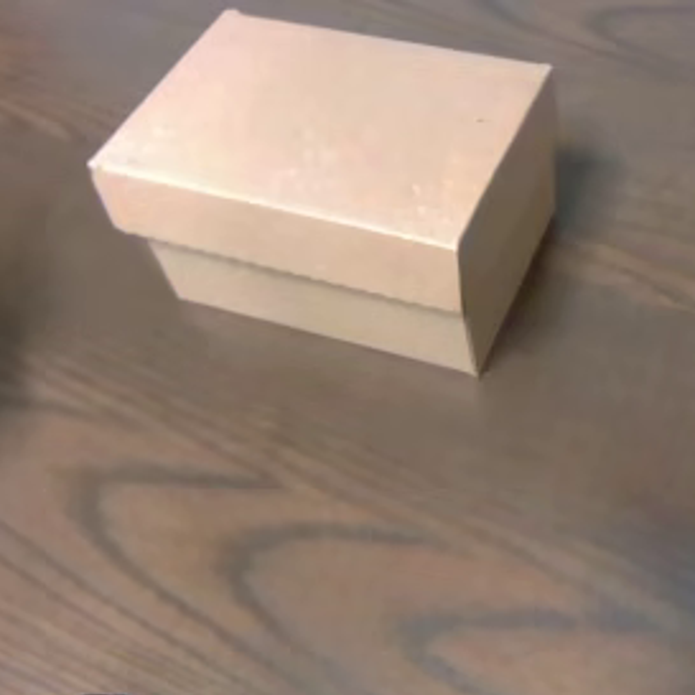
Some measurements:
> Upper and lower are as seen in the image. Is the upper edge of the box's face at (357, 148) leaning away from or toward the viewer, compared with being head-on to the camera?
away from the viewer
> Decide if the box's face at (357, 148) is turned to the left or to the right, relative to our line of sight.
to the left
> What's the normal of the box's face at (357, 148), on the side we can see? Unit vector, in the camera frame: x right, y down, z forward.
[-0.22, -0.61, -0.76]
